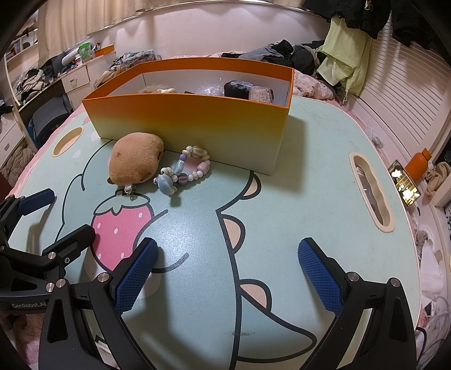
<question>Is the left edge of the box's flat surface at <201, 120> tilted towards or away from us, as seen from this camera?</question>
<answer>Away from us</answer>
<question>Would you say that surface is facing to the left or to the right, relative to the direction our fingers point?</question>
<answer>To the left</answer>
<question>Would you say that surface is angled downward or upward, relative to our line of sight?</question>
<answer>Downward</answer>
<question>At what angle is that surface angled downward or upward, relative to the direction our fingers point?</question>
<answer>42 degrees downward</answer>
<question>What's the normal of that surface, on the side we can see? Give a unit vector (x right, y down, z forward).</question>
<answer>[-0.32, 0.77, -0.54]</answer>
